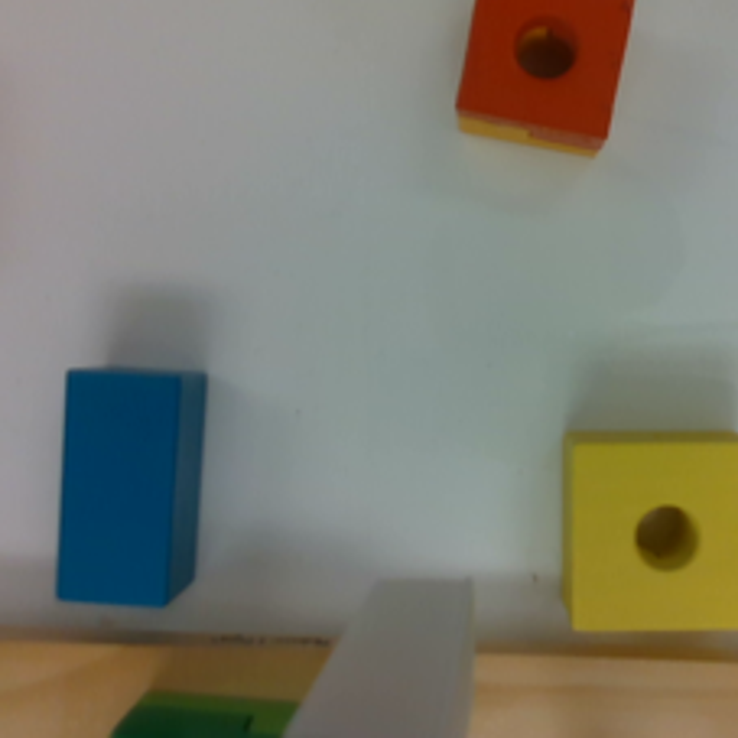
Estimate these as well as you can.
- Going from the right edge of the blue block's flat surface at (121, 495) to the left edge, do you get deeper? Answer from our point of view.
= Yes.
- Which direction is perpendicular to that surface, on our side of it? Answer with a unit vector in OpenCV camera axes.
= [-0.11, 0.04, -0.99]
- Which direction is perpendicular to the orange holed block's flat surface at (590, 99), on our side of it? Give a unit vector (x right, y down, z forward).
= [-0.15, 0.05, -0.99]
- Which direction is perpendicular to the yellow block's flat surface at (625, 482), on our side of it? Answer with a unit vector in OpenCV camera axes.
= [-0.11, 0.06, -0.99]
